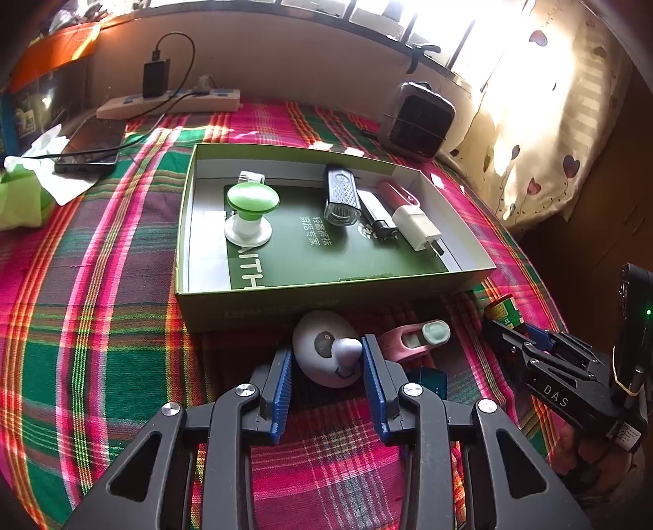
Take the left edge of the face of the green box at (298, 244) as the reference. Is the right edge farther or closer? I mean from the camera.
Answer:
farther
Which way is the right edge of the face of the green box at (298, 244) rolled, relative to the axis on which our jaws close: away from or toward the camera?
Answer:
away
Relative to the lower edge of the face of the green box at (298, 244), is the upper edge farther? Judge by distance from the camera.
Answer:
yes
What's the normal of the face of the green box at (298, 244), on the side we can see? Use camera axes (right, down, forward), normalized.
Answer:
[0.31, -0.62, -0.72]
